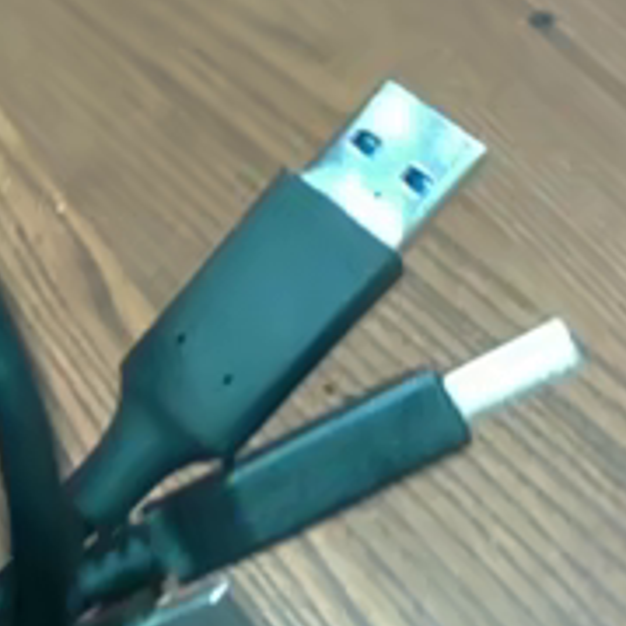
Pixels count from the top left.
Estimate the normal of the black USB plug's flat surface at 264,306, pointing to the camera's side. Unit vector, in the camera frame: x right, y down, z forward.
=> (-0.15, -0.25, -0.96)
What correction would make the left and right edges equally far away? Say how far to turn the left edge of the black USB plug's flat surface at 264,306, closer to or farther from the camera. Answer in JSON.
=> {"turn": "closer", "degrees": 11}
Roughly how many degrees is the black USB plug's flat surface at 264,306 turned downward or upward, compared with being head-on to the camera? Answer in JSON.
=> {"direction": "up", "degrees": 15}
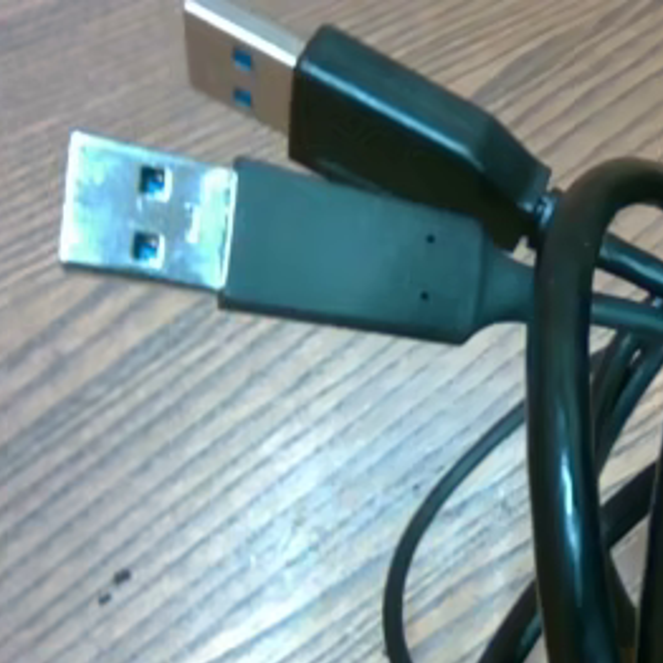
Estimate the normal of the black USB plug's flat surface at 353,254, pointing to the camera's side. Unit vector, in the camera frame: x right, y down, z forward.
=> (0.22, 0.10, -0.97)
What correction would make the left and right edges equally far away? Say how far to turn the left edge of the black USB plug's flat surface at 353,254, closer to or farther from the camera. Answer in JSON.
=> {"turn": "farther", "degrees": 14}
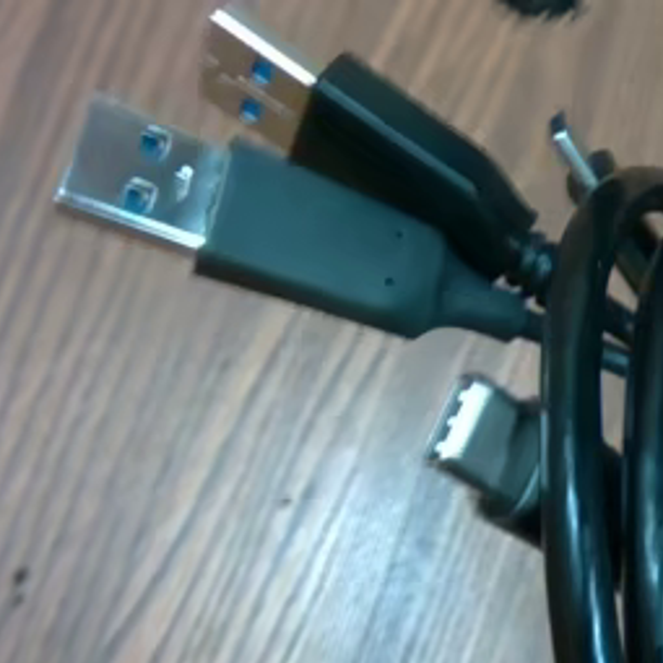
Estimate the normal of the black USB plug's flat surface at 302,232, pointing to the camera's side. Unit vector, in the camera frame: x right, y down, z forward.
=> (0.31, -0.15, -0.94)
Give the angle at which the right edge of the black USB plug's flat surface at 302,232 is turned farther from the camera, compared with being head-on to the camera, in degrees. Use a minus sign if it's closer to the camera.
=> 17
